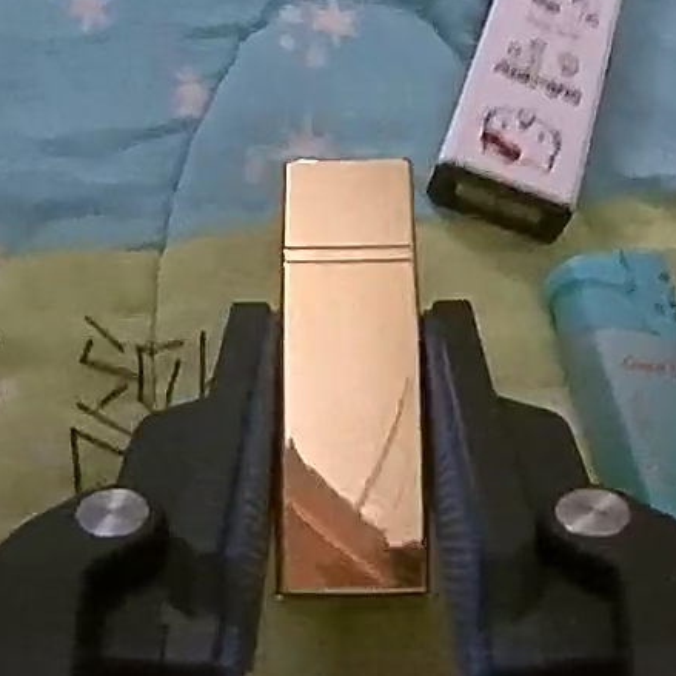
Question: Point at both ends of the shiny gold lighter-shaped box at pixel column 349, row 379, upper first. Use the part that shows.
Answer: column 345, row 159 and column 353, row 596

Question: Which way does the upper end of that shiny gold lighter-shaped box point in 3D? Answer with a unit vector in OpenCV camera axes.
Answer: x=-0.01, y=-0.91, z=0.41

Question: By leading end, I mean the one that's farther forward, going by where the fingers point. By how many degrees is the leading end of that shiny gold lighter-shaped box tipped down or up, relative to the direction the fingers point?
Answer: up by 35°

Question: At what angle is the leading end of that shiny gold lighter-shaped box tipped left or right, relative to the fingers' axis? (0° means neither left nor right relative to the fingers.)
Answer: left by 1°

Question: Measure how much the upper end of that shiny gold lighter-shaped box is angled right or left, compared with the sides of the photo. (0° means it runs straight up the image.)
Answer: left by 1°

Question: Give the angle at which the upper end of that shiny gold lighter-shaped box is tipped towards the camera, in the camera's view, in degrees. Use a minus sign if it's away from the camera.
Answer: -23

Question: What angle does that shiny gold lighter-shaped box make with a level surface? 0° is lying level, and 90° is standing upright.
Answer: 3°

